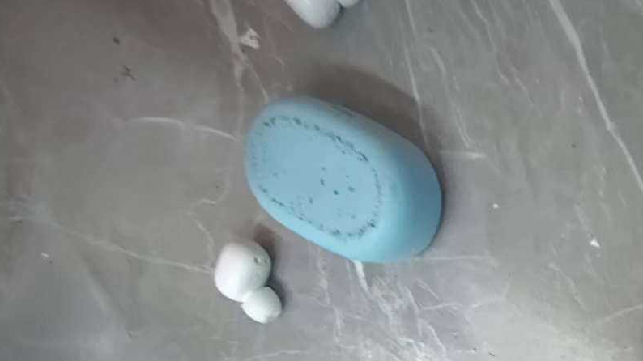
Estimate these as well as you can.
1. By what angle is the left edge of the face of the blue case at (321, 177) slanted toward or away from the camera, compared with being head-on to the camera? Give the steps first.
Normal (right, down, forward): [-0.60, -0.07, -0.80]
Result: away by 37 degrees
